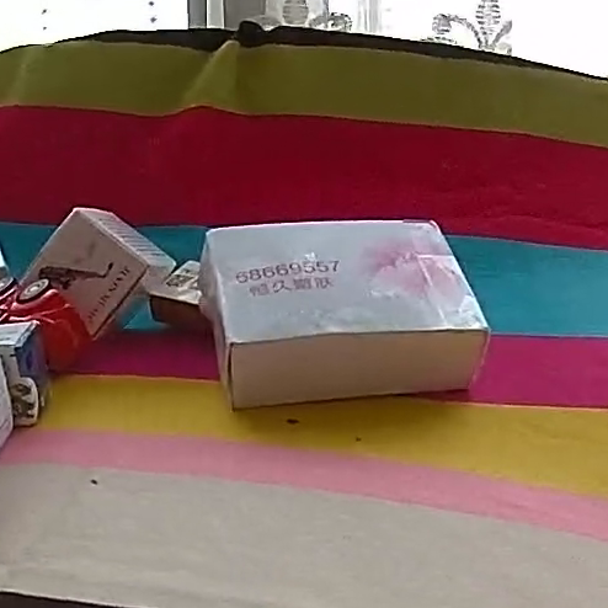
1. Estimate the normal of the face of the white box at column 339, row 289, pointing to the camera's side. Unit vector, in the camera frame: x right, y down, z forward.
(0.06, -0.73, -0.68)
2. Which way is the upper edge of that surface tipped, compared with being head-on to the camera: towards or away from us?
away
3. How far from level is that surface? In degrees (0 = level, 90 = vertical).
23 degrees
